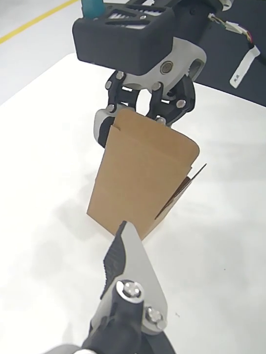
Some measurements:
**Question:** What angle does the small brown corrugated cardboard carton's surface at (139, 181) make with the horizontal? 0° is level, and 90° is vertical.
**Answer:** 88°

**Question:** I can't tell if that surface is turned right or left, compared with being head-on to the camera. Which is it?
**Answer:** Left

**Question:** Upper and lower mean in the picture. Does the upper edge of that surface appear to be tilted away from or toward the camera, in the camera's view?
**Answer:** Toward

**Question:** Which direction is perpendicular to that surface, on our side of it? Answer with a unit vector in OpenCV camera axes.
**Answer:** (-0.54, 0.48, -0.69)

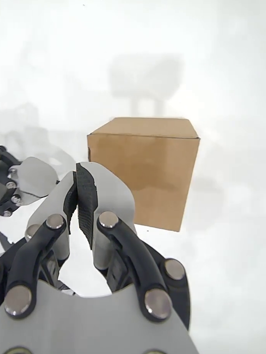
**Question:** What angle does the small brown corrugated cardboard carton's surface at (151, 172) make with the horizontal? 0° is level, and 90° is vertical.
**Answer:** 1°

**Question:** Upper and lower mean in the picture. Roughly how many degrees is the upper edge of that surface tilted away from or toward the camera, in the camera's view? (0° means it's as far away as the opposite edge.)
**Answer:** Toward by 23°

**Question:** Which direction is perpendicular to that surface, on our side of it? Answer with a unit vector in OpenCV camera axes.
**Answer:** (-0.17, 0.41, -0.89)

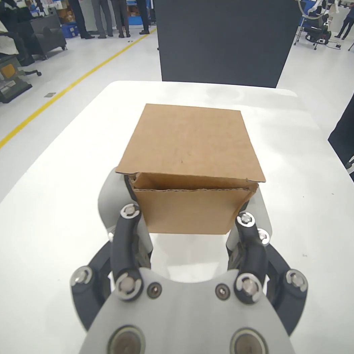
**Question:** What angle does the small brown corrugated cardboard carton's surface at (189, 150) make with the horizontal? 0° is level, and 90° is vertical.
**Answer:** 4°

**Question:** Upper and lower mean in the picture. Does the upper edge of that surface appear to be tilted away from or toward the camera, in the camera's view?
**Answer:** Away

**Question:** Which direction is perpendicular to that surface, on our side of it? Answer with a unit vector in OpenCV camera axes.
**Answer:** (0.01, -0.65, -0.76)

